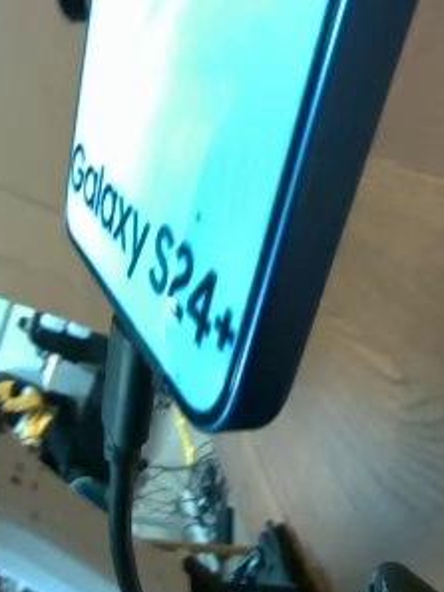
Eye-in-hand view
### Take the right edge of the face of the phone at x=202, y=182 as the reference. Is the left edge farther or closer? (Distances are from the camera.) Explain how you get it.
Normal (right, down, forward): x=-0.87, y=-0.10, z=-0.49
Result: farther

